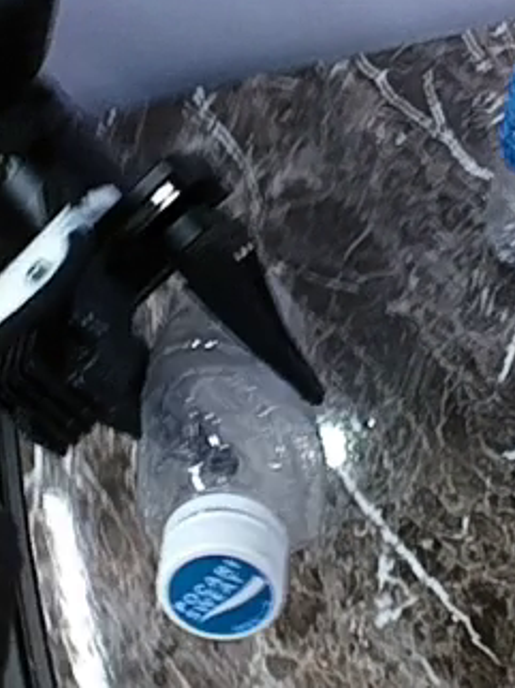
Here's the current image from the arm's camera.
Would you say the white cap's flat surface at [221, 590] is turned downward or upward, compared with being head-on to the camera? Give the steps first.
Normal (right, down, forward): x=-0.03, y=0.33, z=-0.95
Result: down
